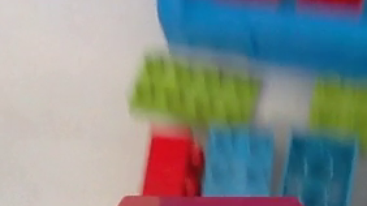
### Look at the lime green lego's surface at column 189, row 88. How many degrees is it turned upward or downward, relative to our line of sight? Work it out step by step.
Normal (right, down, forward): (-0.16, -0.34, -0.93)
Result: 22 deg upward

